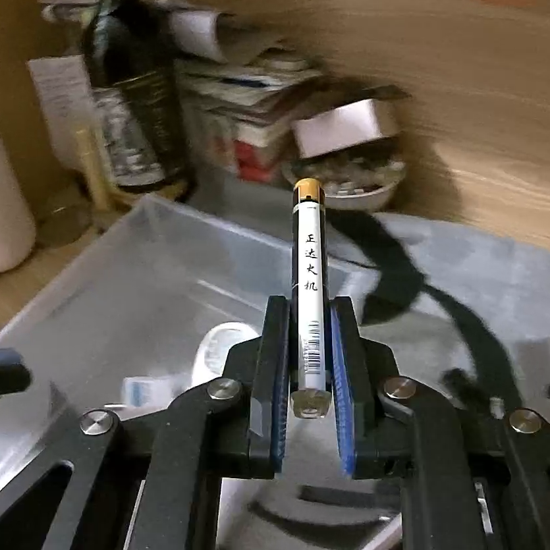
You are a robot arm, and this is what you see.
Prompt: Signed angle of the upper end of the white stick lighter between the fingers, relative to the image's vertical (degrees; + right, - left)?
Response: 0

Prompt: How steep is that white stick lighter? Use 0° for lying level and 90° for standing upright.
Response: 17 degrees

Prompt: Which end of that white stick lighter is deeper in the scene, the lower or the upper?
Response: the upper end

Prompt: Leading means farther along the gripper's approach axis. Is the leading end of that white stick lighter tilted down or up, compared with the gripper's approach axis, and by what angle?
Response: up by 41 degrees

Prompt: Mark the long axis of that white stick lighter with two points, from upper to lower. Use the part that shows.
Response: (310, 178) and (310, 418)

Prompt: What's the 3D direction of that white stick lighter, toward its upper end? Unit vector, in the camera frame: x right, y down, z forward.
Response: x=0.04, y=-0.90, z=0.43

